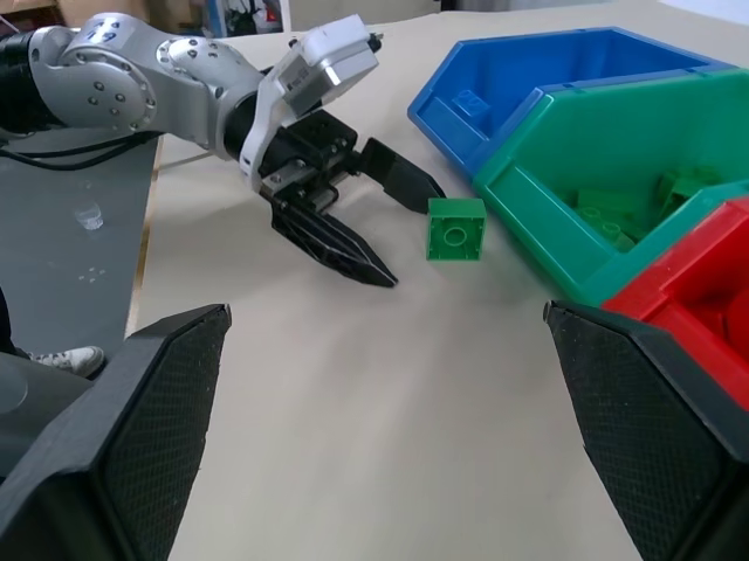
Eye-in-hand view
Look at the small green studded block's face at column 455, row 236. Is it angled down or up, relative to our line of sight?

down

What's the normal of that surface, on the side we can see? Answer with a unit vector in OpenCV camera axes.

(-0.07, 0.67, -0.74)

